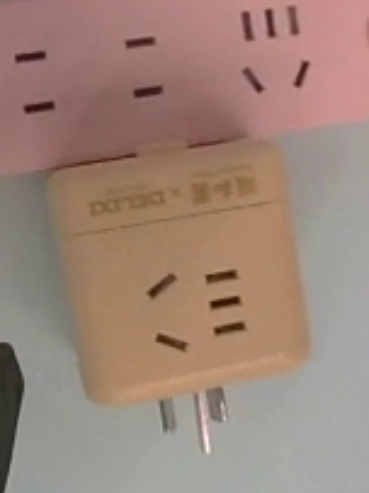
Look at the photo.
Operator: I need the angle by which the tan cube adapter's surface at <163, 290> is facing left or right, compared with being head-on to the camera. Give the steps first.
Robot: Normal (right, down, forward): [0.16, 0.08, -0.98]
Result: right by 8°
